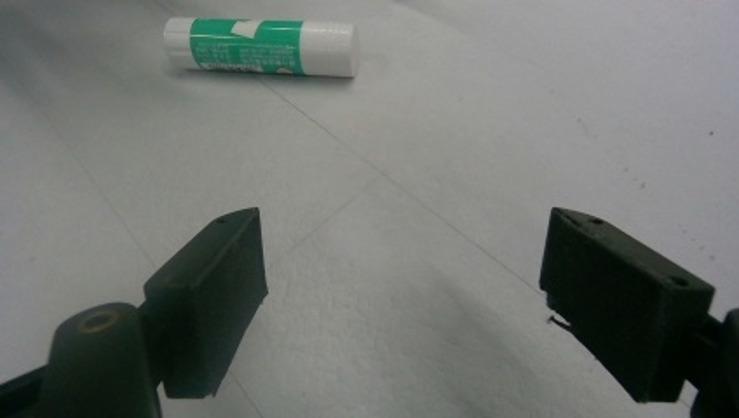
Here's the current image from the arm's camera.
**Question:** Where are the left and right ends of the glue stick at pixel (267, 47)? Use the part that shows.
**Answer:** (164, 43) and (358, 52)

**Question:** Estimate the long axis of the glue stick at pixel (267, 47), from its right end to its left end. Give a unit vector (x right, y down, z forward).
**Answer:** (-0.99, -0.09, 0.09)

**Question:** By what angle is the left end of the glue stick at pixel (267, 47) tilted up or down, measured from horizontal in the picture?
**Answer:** 3° up.

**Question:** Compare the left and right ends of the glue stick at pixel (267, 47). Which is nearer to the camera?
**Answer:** Right.

